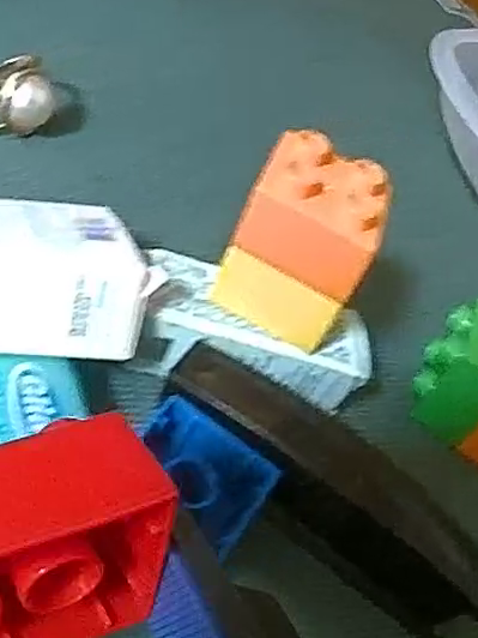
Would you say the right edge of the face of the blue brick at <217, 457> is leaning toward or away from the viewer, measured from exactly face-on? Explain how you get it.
Normal (right, down, forward): [0.25, -0.56, -0.79]
Result: Away
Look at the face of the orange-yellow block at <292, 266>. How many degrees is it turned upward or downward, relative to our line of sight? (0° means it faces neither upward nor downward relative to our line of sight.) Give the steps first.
Normal (right, down, forward): [-0.31, 0.61, -0.73]
Result: 36 degrees down
